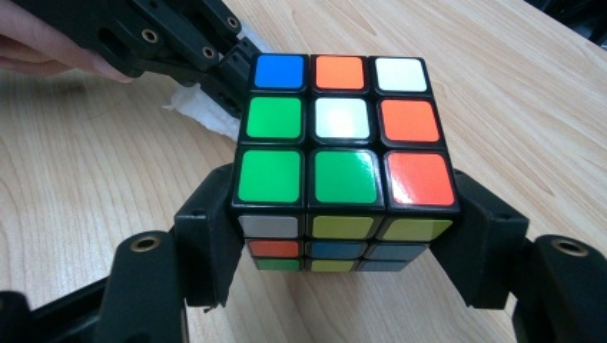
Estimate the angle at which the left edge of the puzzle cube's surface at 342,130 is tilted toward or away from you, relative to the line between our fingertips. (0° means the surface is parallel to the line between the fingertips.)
0°.
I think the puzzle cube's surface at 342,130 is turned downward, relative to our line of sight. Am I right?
No.
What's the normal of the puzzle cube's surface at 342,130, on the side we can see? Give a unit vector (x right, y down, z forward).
(0.01, -0.49, -0.87)
